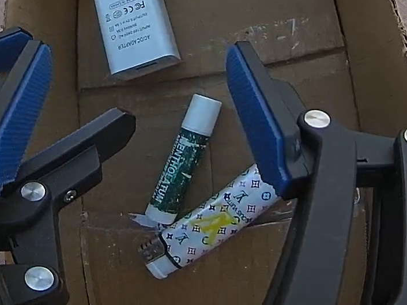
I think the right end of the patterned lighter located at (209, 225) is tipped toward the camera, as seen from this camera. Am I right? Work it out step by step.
Ends: right (269, 178); left (144, 266)
Axis, left to right (right, down, forward): x=0.75, y=-0.64, z=-0.14
Result: Yes

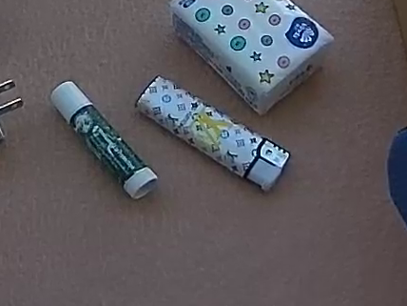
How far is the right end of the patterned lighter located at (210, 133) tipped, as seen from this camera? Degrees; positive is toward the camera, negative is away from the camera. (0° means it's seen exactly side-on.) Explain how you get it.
Ends: right (279, 175); left (142, 90)
Axis, left to right (right, down, forward): x=0.82, y=0.54, z=-0.20
Result: 12

